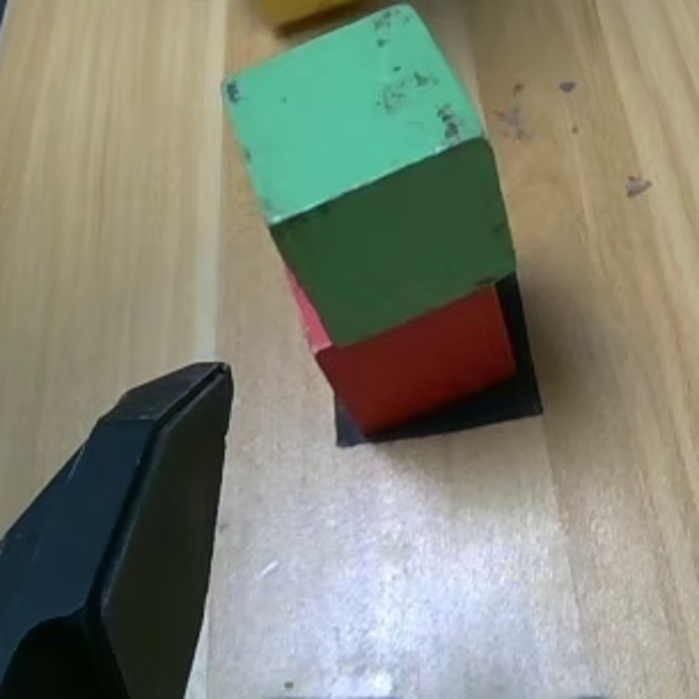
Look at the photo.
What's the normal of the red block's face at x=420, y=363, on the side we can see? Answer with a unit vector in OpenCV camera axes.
(0.28, 0.74, -0.61)
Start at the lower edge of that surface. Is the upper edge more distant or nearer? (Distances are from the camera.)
Nearer.
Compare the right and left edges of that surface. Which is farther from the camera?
Right.
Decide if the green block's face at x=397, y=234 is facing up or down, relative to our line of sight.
Down.
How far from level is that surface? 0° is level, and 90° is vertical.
85 degrees.
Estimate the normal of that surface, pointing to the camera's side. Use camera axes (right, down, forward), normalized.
(0.24, 0.72, -0.65)
